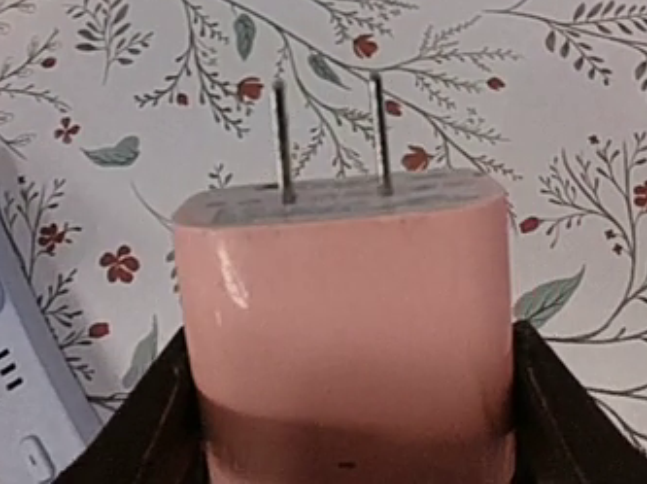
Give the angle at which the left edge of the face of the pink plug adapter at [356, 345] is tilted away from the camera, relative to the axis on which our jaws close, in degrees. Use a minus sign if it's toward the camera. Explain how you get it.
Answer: Normal (right, down, forward): [0.00, 0.22, -0.98]
Line between the fingertips: [1.00, -0.01, -0.05]
Result: -3
